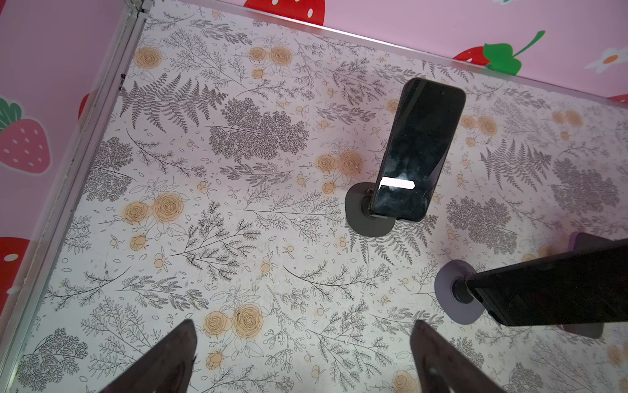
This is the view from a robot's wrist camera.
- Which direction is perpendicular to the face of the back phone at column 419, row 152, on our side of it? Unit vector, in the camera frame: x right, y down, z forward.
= (0.05, 0.26, -0.96)
